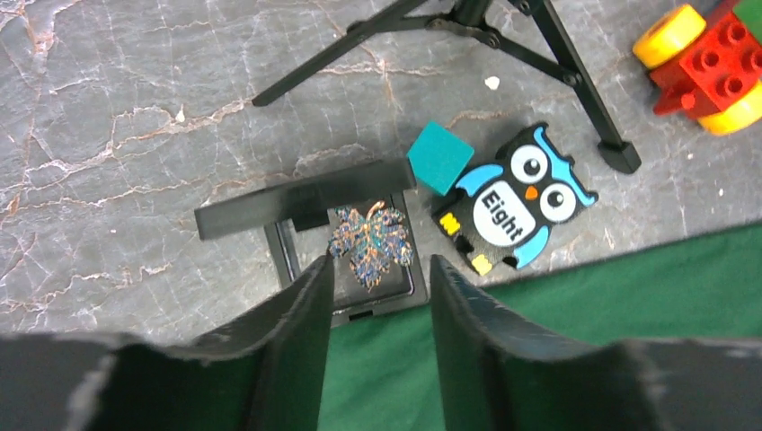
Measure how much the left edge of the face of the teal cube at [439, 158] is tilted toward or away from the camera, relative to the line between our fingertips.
1° toward the camera
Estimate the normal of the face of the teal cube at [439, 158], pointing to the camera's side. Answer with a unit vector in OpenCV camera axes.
(0.00, 0.05, -1.00)
